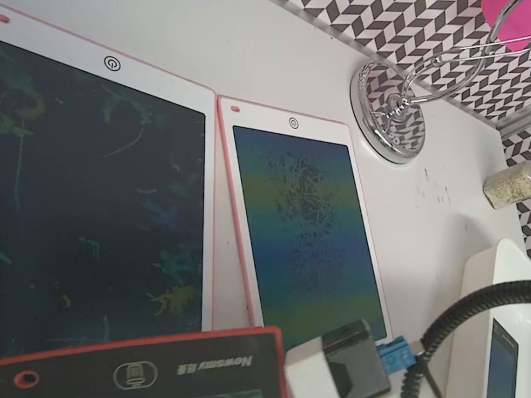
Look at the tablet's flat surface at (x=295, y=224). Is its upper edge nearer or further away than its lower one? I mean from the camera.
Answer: further away
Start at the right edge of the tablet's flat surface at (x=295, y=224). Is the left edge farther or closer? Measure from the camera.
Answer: closer
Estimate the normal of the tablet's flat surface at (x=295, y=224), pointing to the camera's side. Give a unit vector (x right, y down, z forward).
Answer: (0.56, -0.31, -0.77)
